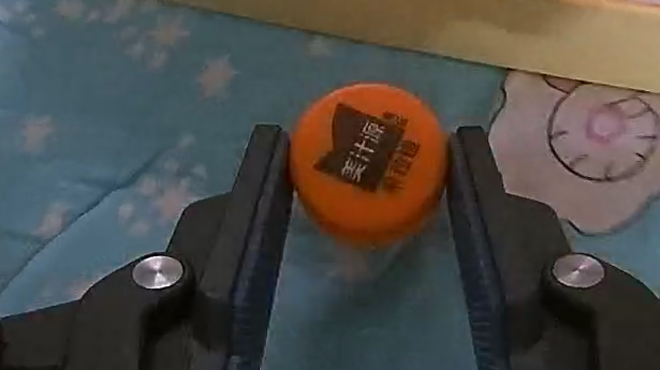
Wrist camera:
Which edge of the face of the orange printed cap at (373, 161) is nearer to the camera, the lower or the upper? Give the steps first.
Normal (right, down, forward): (-0.10, -0.34, -0.94)
Result: the lower edge

